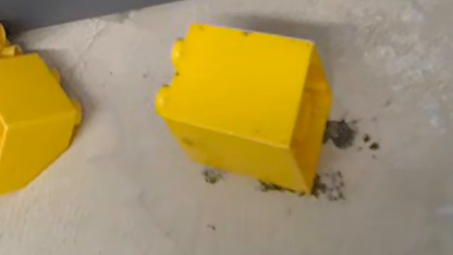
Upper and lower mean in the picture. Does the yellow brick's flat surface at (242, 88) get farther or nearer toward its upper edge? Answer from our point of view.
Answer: farther
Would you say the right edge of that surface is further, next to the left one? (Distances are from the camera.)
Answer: nope
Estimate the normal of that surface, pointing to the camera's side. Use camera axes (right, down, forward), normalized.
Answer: (-0.24, -0.39, -0.89)
